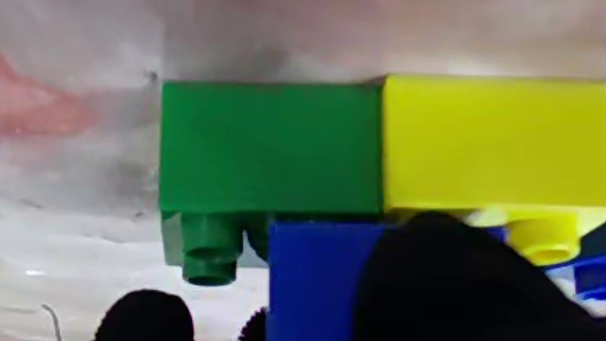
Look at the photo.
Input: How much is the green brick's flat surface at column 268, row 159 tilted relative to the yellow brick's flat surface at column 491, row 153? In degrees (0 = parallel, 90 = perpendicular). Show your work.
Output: Normal (right, down, forward): x=0.10, y=-0.26, z=-0.96
Other normal: x=0.12, y=-0.22, z=-0.97
Result: 2 deg.
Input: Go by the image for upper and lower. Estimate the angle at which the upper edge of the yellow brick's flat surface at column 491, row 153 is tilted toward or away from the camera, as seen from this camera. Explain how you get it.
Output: Normal (right, down, forward): x=0.12, y=-0.22, z=-0.97
Result: 14 deg away from the camera.
